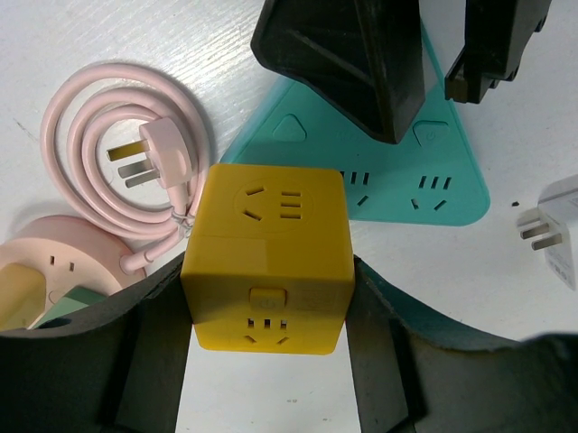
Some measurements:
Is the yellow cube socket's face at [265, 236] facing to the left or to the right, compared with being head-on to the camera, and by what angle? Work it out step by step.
Normal (right, down, forward): [0.05, -0.69, -0.72]
Result: 0 degrees
